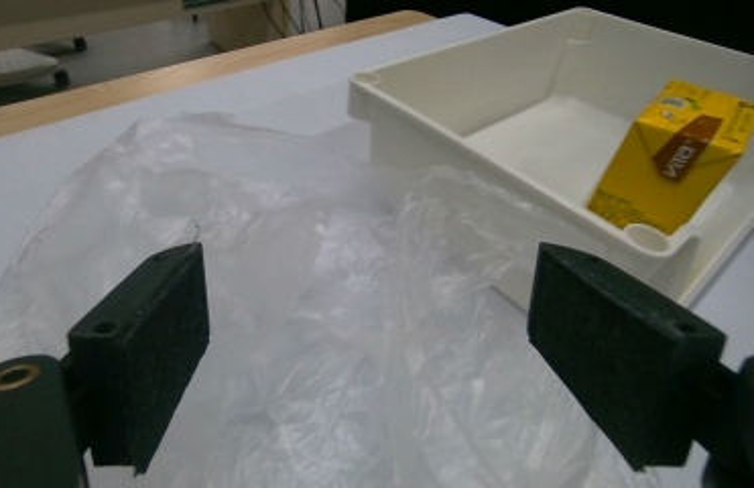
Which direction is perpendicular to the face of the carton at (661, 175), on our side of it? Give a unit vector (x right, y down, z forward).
[-0.60, 0.51, -0.62]
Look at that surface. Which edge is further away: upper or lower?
The lower edge
